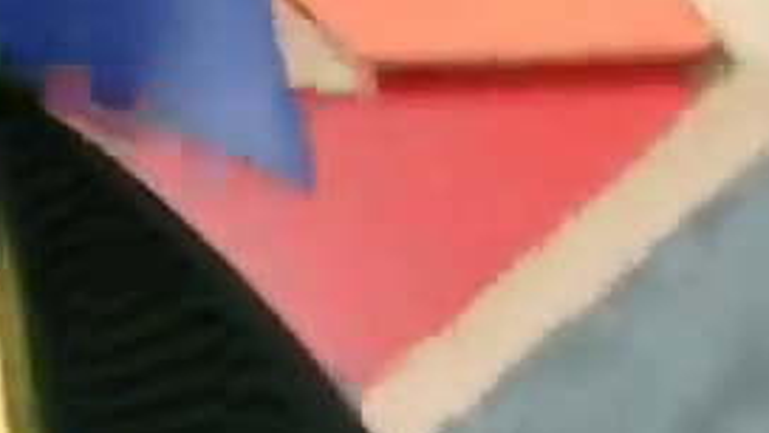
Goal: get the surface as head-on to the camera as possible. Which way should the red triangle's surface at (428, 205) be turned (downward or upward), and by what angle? Turn it 28° upward
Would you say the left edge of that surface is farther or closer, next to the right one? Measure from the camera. Closer
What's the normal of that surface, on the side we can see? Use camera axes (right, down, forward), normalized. x=0.33, y=0.45, z=-0.83
